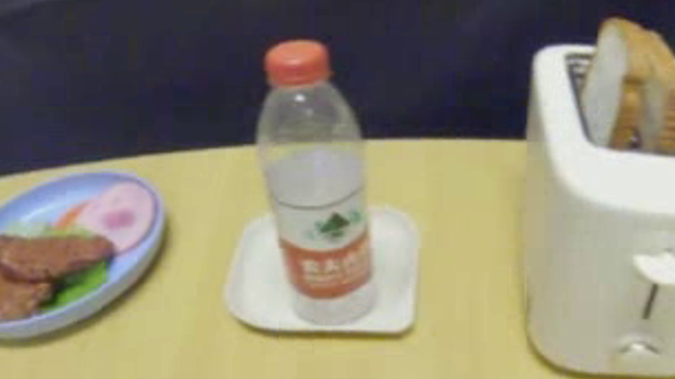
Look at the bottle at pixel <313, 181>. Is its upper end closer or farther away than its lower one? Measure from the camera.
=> Closer.
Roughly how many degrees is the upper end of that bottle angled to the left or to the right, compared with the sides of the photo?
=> 9 deg left.
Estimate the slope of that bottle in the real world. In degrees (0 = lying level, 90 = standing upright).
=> 86 deg.
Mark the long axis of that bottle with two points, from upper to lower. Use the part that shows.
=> <293, 40> and <336, 324>
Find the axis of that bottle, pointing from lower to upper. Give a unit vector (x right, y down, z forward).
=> x=-0.10, y=-0.84, z=-0.53
